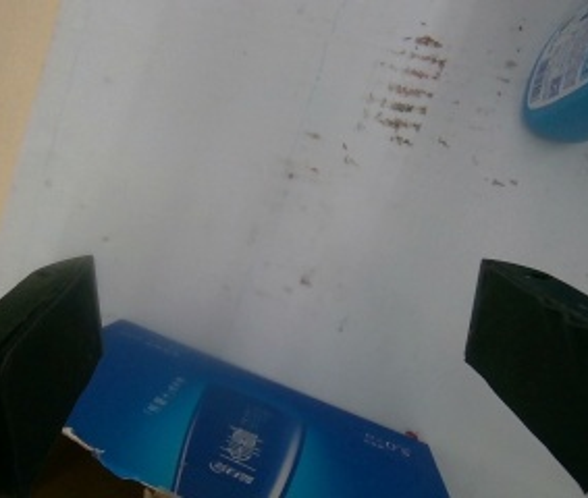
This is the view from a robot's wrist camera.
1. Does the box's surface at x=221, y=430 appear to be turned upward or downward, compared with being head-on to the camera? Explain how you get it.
Normal (right, down, forward): (0.34, -0.94, -0.11)
Result: up
